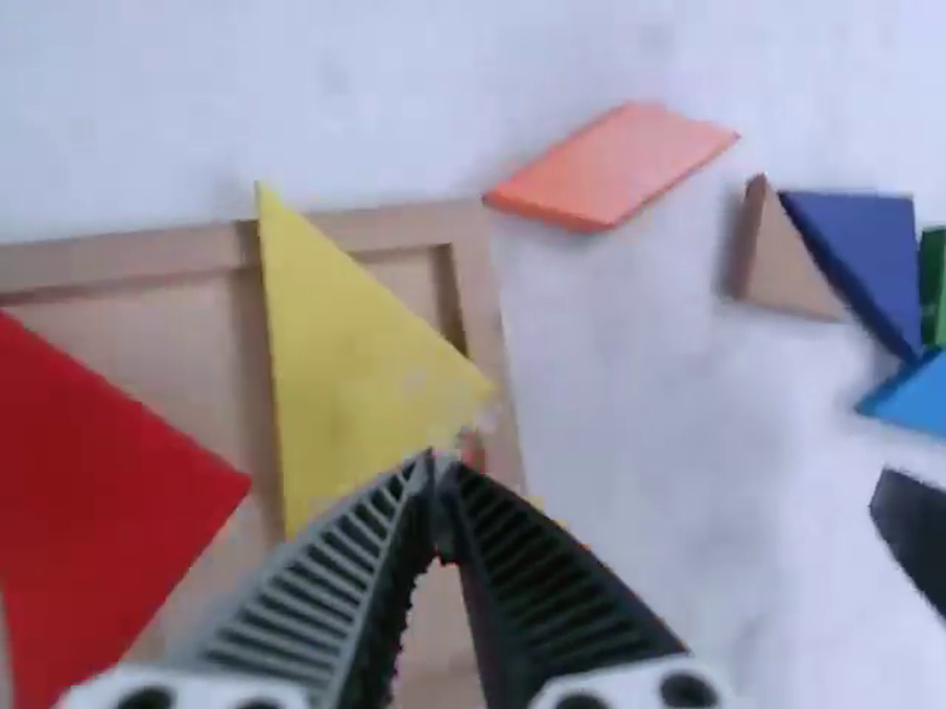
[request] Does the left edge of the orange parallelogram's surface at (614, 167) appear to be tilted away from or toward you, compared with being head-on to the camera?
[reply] Toward.
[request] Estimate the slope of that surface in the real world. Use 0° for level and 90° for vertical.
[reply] 1°.
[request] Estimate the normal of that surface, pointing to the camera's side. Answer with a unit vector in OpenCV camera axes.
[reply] [0.24, -0.05, -0.97]
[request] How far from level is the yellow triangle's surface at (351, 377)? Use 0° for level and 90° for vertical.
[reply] 4°.
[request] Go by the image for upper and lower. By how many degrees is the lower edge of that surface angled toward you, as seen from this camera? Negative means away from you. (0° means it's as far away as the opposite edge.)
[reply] -4
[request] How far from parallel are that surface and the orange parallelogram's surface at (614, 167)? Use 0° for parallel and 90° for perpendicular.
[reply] 5°.
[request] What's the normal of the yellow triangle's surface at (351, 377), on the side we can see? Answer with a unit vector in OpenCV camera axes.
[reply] [0.26, 0.03, -0.97]
